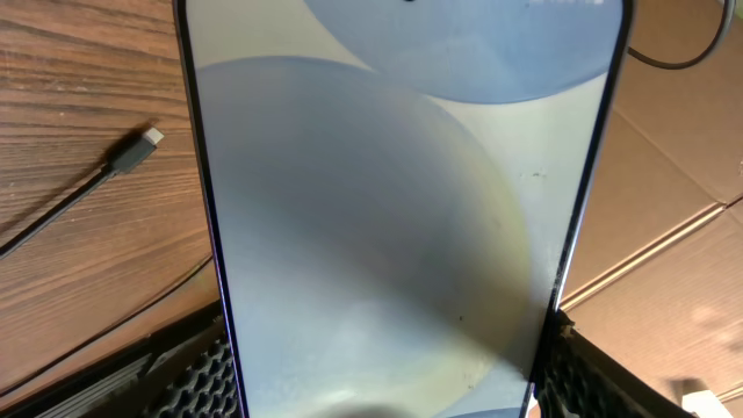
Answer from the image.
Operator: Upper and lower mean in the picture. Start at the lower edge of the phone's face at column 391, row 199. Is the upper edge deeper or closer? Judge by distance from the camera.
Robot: closer
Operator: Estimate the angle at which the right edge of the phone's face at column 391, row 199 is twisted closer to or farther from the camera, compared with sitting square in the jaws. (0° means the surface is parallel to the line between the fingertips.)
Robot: farther from the camera by 2°
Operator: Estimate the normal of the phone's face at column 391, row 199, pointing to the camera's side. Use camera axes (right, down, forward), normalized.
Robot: (0.02, 0.41, -0.91)
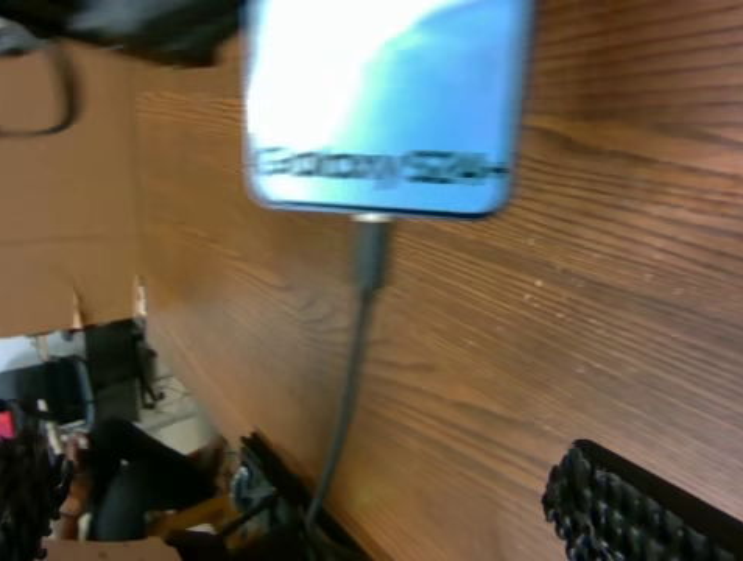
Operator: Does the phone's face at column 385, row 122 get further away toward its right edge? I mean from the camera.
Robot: no
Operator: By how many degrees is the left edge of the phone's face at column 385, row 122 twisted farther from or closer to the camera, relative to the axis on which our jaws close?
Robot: farther from the camera by 15°
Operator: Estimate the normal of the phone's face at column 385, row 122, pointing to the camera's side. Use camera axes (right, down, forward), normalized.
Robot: (-0.17, 0.19, -0.97)
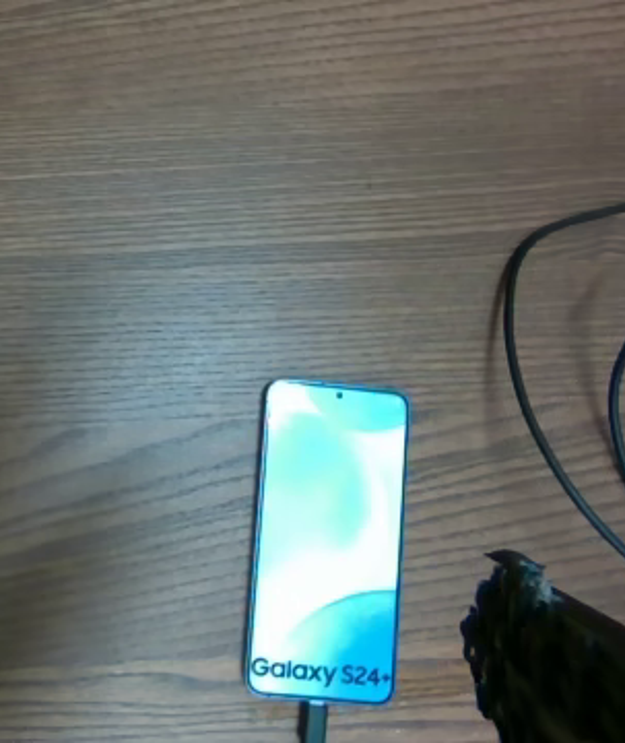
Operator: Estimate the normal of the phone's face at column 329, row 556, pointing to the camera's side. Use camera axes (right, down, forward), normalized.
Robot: (0.31, -0.10, -0.94)
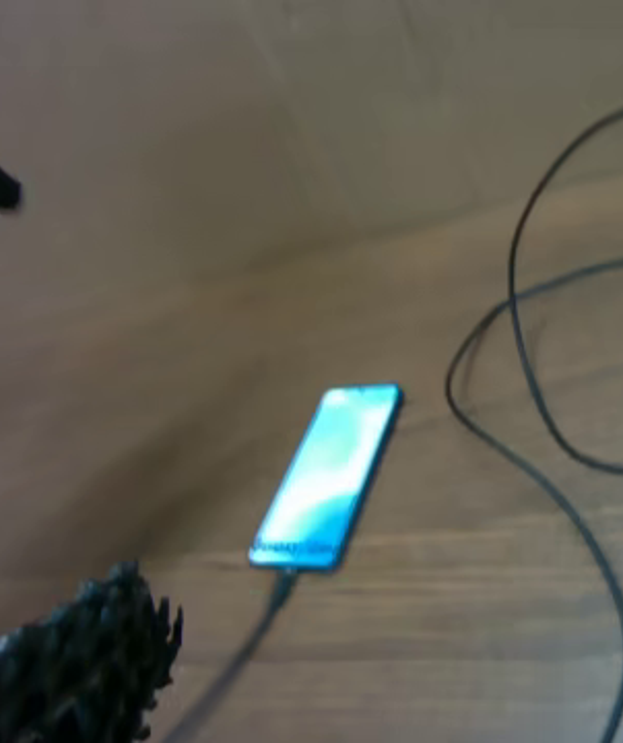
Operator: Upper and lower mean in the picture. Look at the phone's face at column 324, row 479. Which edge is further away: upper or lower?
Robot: the upper edge
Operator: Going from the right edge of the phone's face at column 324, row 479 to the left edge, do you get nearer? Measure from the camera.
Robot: no
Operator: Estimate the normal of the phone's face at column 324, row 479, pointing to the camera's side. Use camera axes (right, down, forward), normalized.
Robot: (-0.52, -0.65, -0.56)
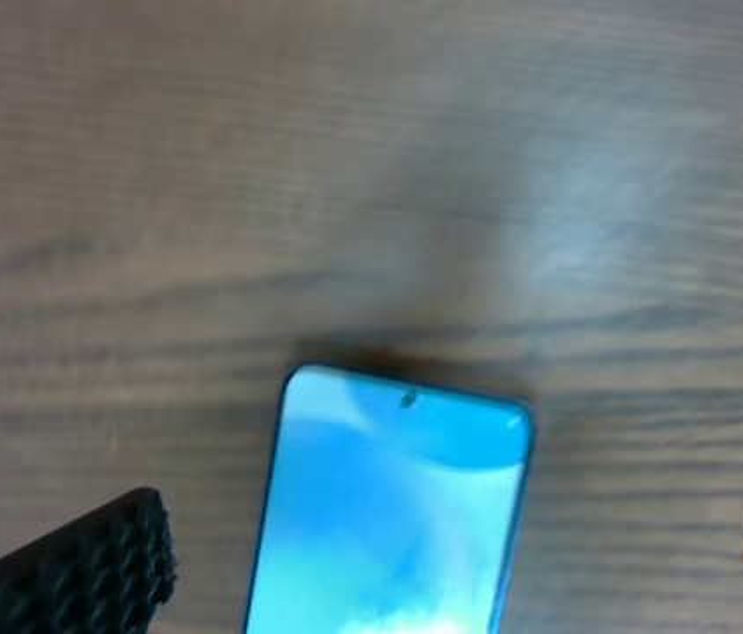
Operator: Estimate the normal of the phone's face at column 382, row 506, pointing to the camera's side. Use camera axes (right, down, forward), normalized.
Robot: (-0.17, 0.06, -0.98)
